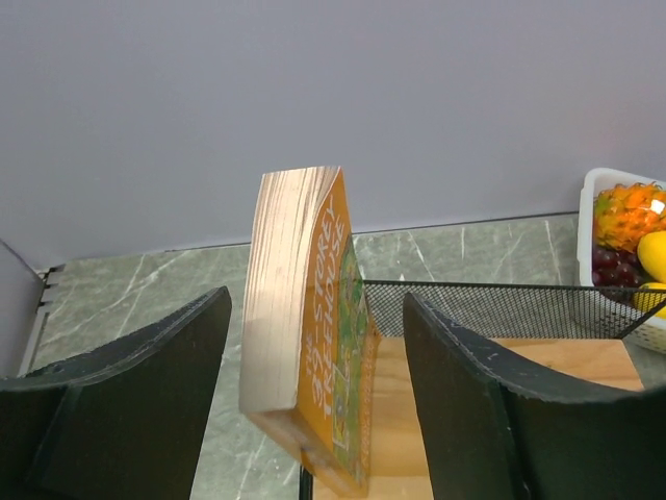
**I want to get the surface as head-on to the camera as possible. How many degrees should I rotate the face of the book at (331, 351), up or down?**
Turn it down by 1°.

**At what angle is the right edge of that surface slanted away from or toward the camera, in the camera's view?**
Away by 77°.

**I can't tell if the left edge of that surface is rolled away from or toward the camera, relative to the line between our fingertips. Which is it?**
Toward.

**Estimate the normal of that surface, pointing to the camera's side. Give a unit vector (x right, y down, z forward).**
[0.98, -0.06, -0.21]

